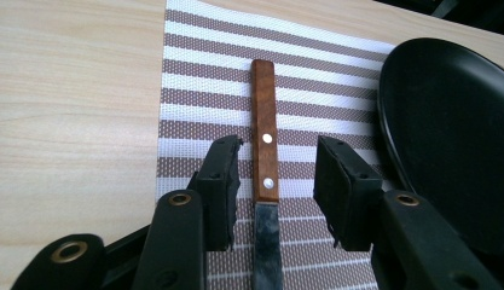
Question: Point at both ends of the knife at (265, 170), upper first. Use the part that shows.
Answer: (263, 59) and (267, 289)

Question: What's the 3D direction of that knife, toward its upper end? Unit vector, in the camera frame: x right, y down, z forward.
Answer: x=0.01, y=-0.91, z=0.41

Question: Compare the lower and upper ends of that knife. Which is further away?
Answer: Upper

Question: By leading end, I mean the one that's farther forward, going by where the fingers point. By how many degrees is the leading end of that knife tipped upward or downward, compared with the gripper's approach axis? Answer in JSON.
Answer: {"direction": "up", "degrees": 48}

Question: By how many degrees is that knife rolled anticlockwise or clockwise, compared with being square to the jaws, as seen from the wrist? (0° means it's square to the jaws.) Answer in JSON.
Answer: {"direction": "none", "degrees": 0}

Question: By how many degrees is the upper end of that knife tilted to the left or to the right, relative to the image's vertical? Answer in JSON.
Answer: {"direction": "left", "degrees": 1}

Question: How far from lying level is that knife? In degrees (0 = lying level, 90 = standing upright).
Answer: 2 degrees

